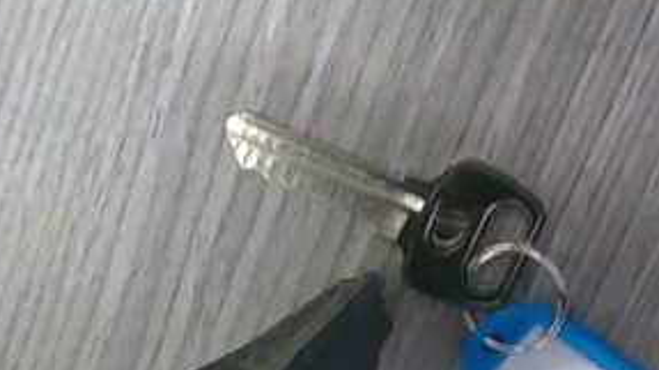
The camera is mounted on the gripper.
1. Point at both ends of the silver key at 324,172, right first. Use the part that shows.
421,212 and 222,130
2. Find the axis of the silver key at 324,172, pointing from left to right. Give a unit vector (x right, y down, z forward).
(0.92, 0.39, 0.01)
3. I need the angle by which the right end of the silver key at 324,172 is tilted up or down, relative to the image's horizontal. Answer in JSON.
{"direction": "down", "degrees": 23}
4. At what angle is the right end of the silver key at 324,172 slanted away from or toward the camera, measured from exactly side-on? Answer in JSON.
{"direction": "none", "degrees": 0}
